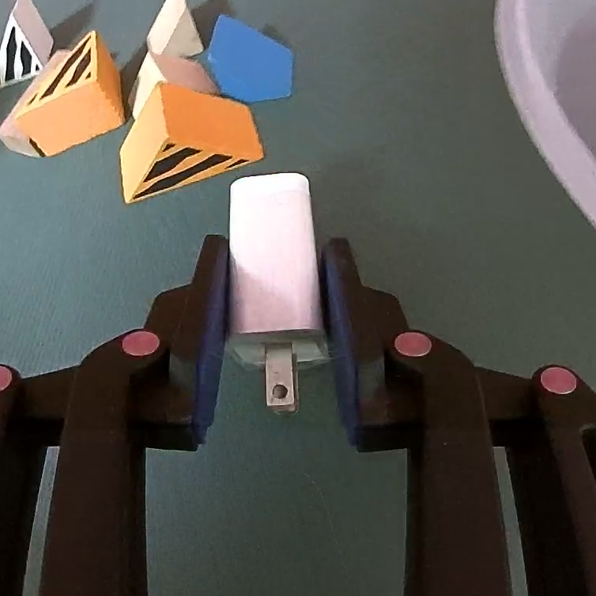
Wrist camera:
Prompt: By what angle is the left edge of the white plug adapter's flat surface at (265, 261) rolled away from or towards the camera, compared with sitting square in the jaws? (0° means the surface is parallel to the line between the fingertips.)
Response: away from the camera by 8°

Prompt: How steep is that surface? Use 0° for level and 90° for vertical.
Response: 5°

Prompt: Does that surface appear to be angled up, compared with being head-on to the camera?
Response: yes

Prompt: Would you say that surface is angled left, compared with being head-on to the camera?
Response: yes

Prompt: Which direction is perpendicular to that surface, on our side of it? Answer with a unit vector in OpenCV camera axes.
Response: x=-0.09, y=-0.32, z=-0.94

